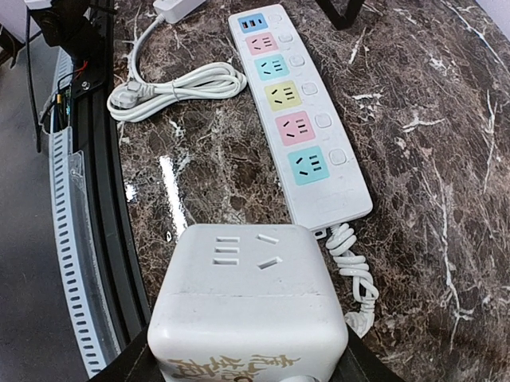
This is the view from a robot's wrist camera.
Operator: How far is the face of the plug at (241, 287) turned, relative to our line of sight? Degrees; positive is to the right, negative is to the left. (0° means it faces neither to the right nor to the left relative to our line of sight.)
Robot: 4
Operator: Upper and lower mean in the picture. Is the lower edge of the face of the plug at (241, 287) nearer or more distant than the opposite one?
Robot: nearer
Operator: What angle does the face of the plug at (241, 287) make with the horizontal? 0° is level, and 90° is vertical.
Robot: 52 degrees
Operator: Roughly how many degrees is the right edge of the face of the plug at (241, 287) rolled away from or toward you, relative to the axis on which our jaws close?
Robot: away by 4 degrees
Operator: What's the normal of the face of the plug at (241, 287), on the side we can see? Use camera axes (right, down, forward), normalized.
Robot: x=0.08, y=-0.90, z=-0.43
